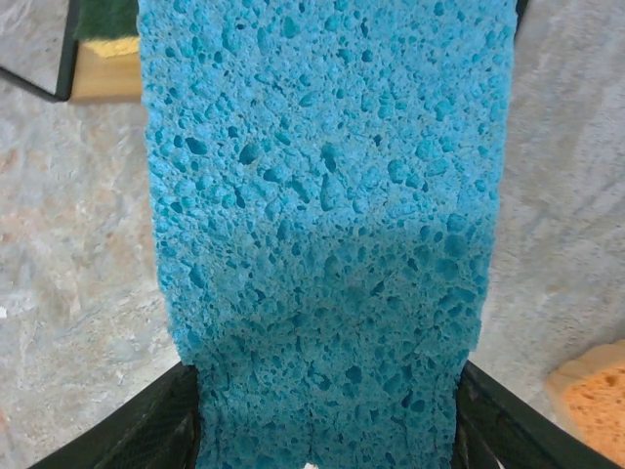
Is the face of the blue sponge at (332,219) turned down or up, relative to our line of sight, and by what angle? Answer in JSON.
{"direction": "down", "degrees": 7}
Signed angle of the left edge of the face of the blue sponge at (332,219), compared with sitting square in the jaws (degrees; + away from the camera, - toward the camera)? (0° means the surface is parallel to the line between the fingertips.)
2
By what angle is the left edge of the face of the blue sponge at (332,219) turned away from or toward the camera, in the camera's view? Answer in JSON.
{"direction": "away", "degrees": 1}
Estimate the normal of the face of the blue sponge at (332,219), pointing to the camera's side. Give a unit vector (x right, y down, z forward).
[-0.07, 0.16, -0.98]
